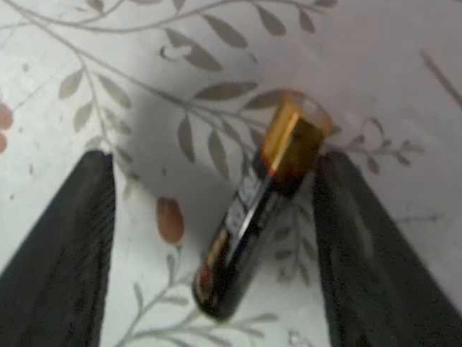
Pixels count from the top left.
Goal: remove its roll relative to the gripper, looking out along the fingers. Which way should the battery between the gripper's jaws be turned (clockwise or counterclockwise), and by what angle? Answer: turn it 30° counterclockwise
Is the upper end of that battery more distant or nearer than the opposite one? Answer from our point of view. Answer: nearer
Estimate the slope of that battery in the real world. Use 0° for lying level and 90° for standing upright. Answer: 2°
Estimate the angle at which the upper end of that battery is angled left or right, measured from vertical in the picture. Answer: 28° right
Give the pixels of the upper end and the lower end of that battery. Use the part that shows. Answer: x=314, y=101 and x=201, y=310
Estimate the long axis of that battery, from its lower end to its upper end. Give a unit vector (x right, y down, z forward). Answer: x=0.48, y=-0.75, z=-0.46
